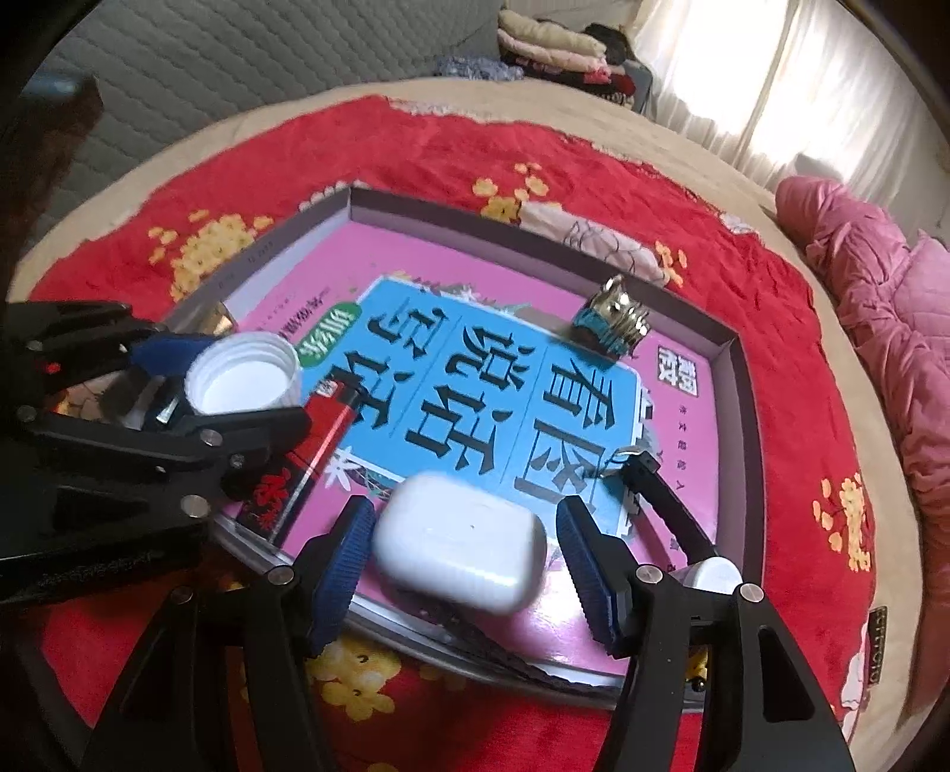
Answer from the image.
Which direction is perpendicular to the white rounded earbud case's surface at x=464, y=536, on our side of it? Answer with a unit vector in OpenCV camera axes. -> [0.23, -0.70, -0.68]
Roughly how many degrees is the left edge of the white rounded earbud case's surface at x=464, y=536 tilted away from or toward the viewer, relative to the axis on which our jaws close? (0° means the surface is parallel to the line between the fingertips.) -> 12 deg toward
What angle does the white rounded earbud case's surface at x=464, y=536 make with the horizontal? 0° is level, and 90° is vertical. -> 11 deg
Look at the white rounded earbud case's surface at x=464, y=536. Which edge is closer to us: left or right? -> left
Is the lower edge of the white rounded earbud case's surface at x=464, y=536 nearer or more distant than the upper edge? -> nearer
